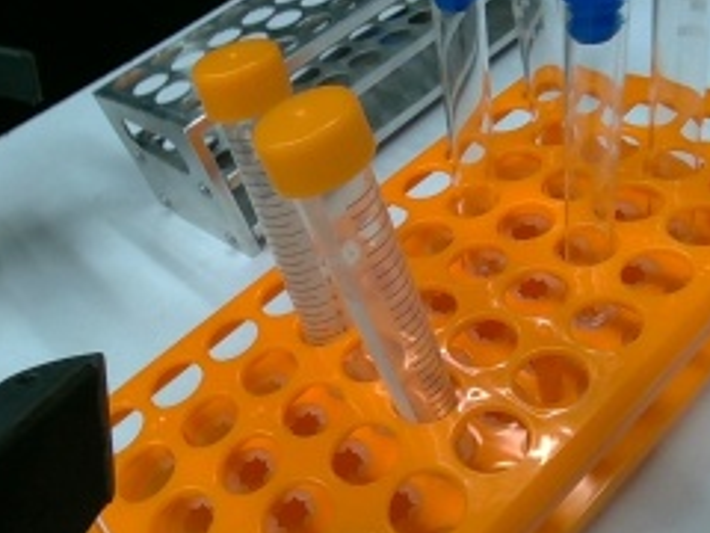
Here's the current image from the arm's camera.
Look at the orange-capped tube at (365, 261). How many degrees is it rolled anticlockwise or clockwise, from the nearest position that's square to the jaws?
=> 21° anticlockwise
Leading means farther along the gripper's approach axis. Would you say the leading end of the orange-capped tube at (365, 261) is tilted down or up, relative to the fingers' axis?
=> down
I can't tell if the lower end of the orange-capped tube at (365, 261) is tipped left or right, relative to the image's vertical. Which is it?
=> right
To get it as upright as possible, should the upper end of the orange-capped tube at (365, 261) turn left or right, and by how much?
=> turn it 2° right
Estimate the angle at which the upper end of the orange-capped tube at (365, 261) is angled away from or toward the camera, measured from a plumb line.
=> 1° away
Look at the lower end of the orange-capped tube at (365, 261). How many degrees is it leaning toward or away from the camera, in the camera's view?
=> 41° away
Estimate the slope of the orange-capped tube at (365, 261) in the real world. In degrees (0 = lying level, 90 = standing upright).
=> 88°
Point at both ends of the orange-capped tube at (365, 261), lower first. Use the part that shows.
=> (431, 420) and (297, 94)
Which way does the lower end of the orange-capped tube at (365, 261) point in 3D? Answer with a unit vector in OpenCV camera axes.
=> (0.31, 0.73, 0.61)
